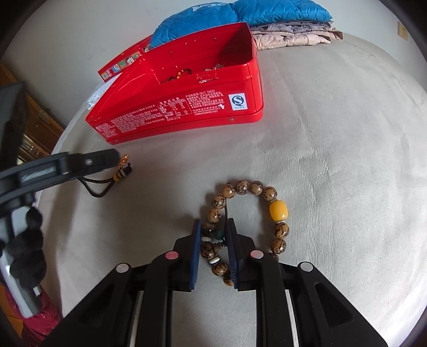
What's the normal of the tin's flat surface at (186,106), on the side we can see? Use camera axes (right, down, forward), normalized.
x=-0.14, y=0.87, z=-0.47
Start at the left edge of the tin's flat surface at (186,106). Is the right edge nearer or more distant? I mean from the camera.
Nearer
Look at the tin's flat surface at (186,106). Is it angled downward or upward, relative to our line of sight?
Down
